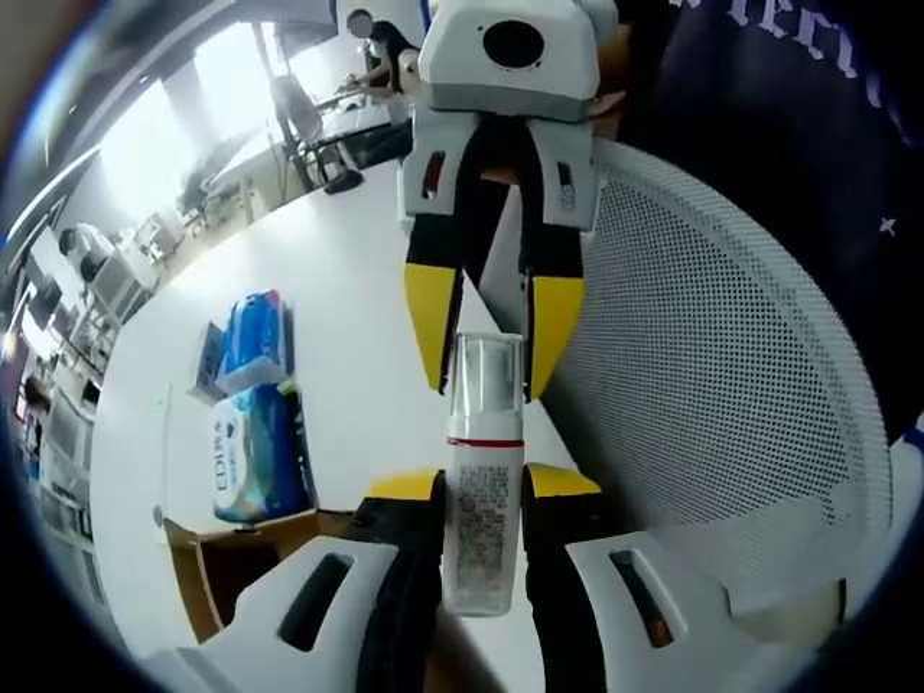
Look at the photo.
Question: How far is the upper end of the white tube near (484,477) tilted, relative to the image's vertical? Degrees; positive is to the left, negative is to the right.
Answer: -3

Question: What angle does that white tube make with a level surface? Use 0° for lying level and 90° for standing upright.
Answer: 16°

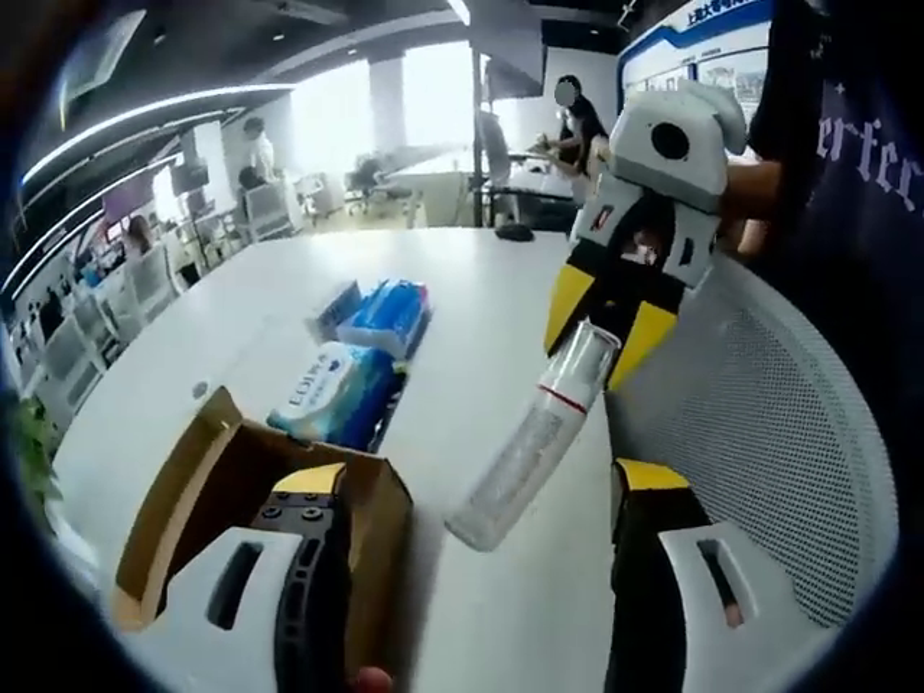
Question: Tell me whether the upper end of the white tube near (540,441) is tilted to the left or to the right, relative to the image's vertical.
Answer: right

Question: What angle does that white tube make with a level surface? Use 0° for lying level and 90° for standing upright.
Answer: 27°

